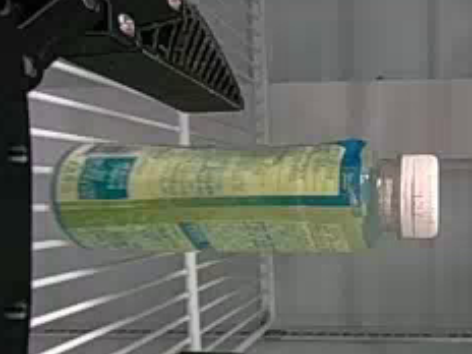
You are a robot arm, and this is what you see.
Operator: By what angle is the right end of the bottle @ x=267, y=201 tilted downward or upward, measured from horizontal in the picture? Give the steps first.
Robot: Ends: right x=438, y=202; left x=53, y=200
Result: 0°.
